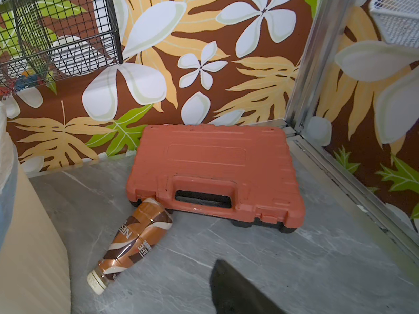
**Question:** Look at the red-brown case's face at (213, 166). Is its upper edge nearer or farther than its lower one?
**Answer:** farther

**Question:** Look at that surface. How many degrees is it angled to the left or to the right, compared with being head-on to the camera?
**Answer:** to the right by 6°

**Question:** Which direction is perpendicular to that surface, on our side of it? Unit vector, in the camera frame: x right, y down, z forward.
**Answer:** (0.06, -0.69, -0.72)

